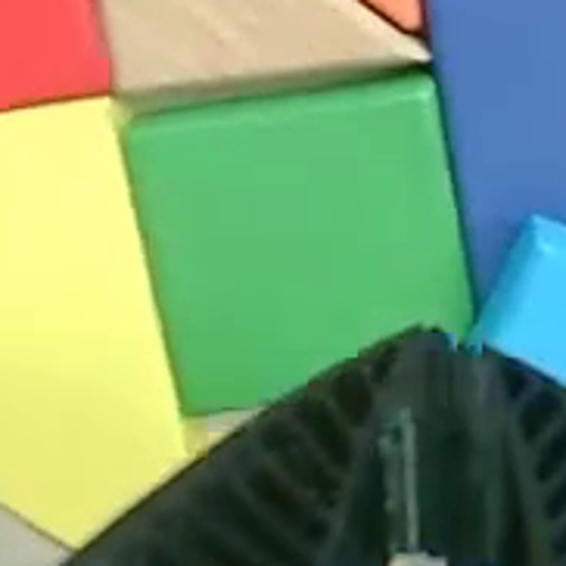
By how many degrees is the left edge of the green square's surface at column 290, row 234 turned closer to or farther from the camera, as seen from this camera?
farther from the camera by 11°

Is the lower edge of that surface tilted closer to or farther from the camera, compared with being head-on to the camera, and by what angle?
farther from the camera by 18°

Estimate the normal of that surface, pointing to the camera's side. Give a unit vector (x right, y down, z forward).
[-0.19, 0.34, -0.92]

